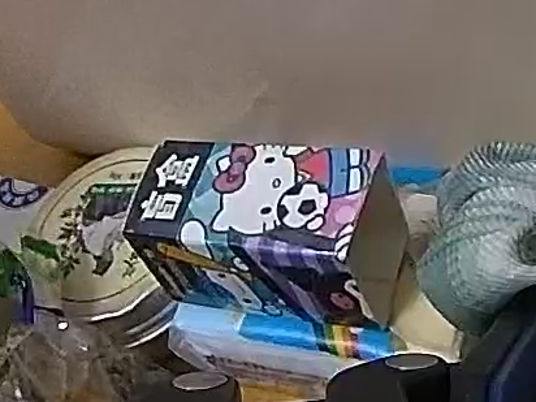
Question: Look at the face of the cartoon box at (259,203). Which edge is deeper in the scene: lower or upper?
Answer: upper

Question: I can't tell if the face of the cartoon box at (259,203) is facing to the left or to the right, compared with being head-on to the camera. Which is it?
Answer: left

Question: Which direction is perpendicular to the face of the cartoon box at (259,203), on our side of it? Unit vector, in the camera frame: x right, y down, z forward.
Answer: [-0.38, -0.58, -0.72]

